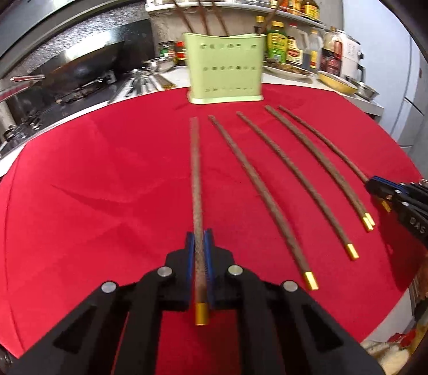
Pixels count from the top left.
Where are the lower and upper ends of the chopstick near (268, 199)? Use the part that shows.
(314, 290) and (209, 115)

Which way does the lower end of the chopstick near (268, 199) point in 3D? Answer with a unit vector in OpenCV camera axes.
x=0.31, y=0.72, z=-0.62

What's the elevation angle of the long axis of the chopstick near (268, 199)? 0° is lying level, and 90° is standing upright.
0°

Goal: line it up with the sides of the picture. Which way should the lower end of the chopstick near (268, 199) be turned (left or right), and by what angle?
turn it 31° left

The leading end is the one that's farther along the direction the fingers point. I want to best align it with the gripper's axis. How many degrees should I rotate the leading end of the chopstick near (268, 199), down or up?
turn it 35° down

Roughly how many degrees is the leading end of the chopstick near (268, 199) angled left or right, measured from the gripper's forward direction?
18° left

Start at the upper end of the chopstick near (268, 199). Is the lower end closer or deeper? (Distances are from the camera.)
closer

